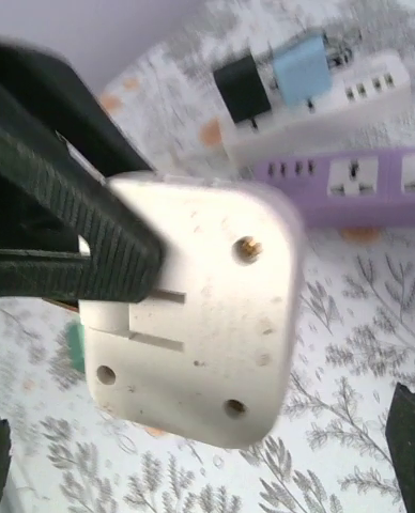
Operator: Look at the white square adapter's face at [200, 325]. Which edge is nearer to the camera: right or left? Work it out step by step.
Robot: Normal (right, down, forward): x=-0.34, y=0.26, z=-0.90
Result: Right
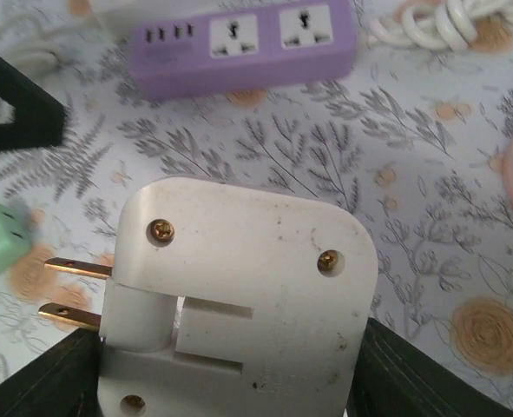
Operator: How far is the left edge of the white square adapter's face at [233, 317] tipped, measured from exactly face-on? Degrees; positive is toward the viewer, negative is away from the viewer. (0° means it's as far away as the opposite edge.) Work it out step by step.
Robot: Normal (right, down, forward): x=0.06, y=0.12, z=-0.99
Result: 0
